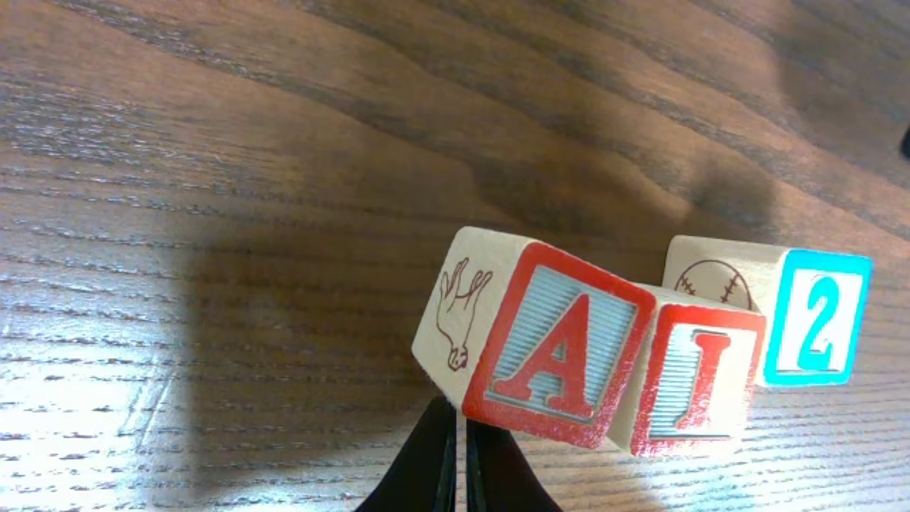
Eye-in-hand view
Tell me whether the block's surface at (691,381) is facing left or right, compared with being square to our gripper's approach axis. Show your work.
Normal (right, down, forward): [0.33, 0.13, -0.93]
Fingers: [0.01, -0.44, 0.90]
Result: right

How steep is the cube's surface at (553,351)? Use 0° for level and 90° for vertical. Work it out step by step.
Normal (right, down, forward): [0.33, 0.12, -0.94]
Up: [0.34, 0.13, -0.93]
Result: 1 deg

